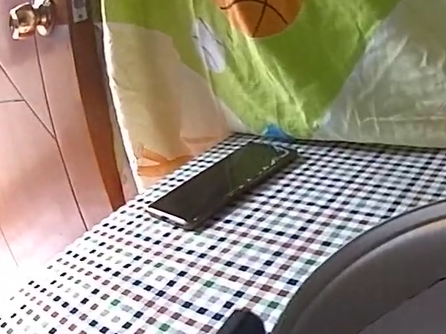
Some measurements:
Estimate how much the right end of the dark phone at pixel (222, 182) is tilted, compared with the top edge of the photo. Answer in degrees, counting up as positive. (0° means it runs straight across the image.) 32
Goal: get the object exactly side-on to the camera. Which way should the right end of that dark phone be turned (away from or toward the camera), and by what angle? turn it 32 degrees toward the camera
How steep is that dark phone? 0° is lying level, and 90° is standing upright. 2 degrees
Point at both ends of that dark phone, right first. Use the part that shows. (290, 141) and (157, 225)
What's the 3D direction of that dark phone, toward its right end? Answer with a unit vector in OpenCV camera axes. x=0.74, y=-0.42, z=0.52
